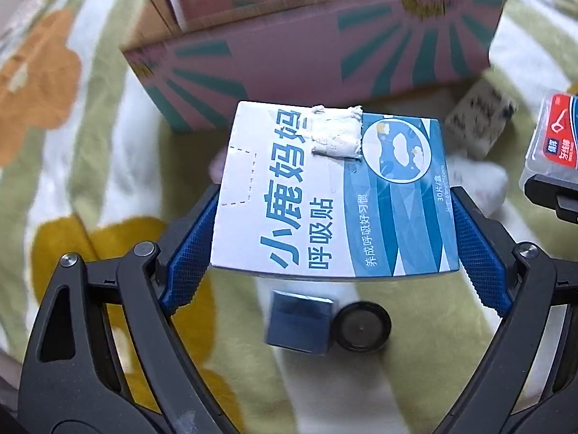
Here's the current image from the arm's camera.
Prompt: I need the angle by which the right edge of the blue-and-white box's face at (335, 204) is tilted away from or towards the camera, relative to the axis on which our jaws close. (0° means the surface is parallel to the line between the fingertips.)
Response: 7 deg away

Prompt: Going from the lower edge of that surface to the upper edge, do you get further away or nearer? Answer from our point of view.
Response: further away

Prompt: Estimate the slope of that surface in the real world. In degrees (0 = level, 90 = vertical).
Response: 9 deg

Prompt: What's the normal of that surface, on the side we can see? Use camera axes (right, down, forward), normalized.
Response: [-0.01, -0.24, -0.97]

